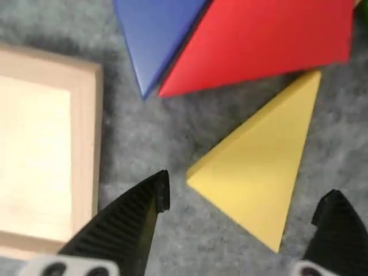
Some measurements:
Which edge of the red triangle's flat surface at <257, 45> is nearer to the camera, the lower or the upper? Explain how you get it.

Normal (right, down, forward): [-0.04, 0.49, -0.87]
Result: The upper edge.

